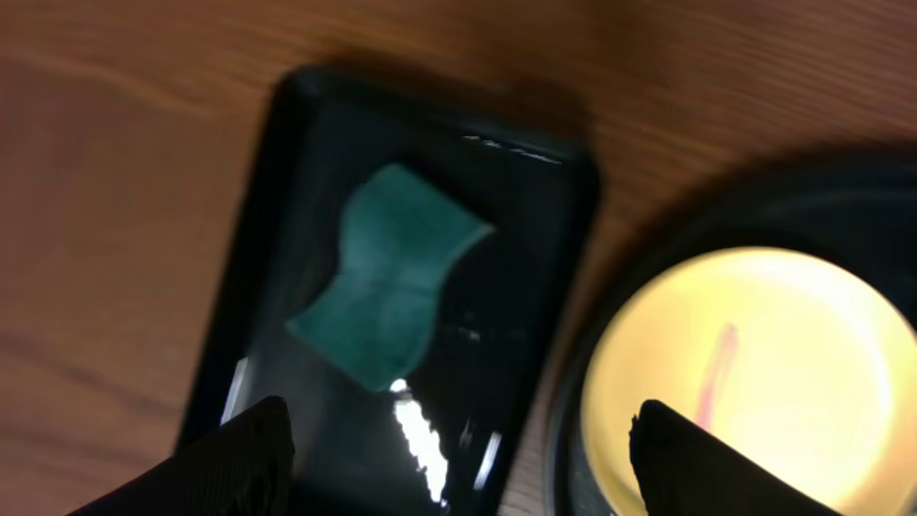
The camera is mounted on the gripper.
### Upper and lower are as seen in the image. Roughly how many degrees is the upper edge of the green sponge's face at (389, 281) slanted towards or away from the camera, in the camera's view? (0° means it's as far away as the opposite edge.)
Towards the camera by 4°

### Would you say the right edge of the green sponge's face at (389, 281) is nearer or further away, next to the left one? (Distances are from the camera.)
Nearer

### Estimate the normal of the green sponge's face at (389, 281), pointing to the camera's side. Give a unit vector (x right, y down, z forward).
x=-0.08, y=0.03, z=-1.00

